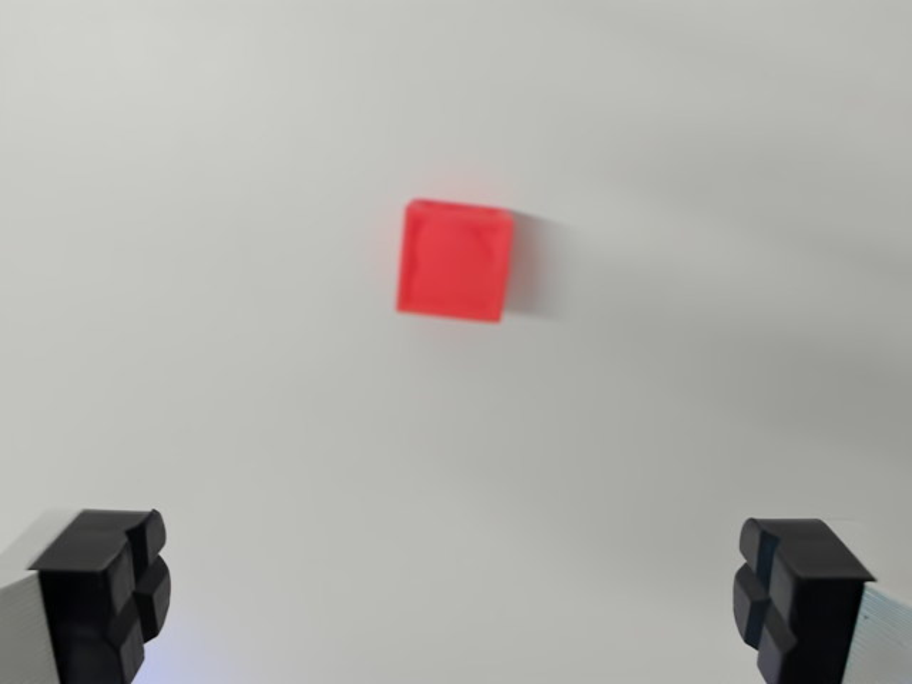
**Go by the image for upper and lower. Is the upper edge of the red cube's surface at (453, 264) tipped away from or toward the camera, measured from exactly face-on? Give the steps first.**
Normal (right, down, forward): [0.02, 0.25, -0.97]
Result: toward the camera

